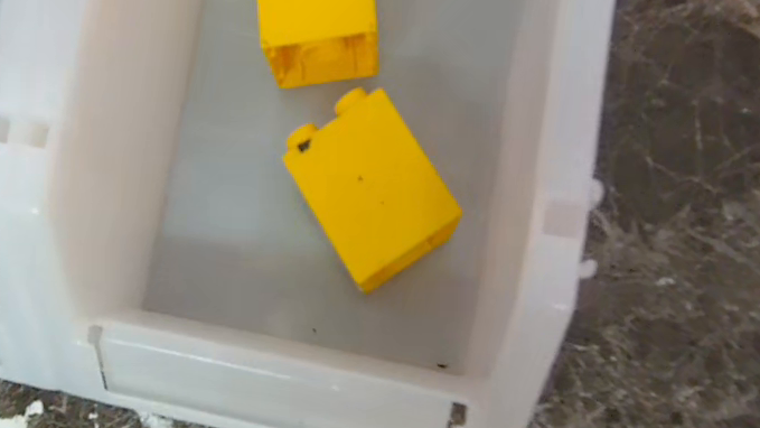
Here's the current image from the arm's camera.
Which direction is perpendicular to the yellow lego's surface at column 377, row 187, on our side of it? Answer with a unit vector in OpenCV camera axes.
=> [-0.04, -0.18, -0.98]
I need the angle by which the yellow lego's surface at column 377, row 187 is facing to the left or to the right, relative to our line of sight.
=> 2° left
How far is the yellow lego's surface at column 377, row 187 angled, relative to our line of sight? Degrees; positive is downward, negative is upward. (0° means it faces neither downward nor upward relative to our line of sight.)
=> -12
